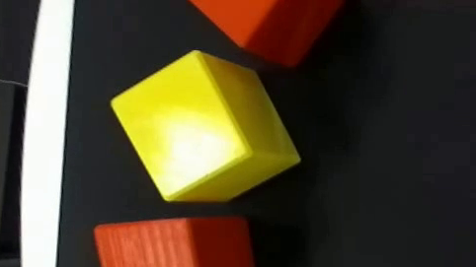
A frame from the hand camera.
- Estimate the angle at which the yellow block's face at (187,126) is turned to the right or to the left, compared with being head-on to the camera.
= Left by 34°
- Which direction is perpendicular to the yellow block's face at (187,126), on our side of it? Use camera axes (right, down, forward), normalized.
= x=-0.51, y=-0.07, z=-0.86
